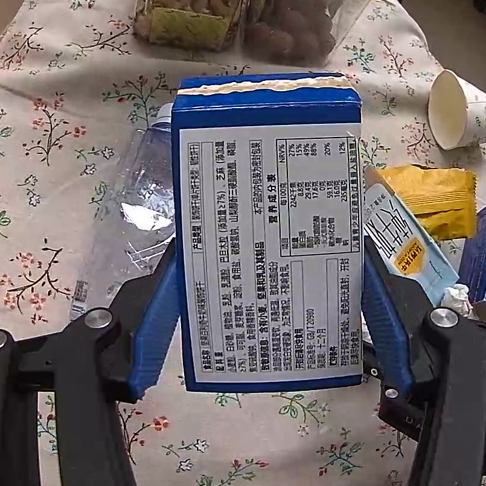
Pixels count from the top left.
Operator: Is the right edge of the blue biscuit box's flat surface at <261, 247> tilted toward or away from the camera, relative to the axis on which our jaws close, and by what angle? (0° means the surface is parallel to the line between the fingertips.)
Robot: away by 1 degree
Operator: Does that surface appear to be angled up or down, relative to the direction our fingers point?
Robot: up
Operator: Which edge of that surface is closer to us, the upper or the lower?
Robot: upper
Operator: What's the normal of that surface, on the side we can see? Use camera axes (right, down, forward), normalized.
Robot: [-0.05, 0.16, -0.99]
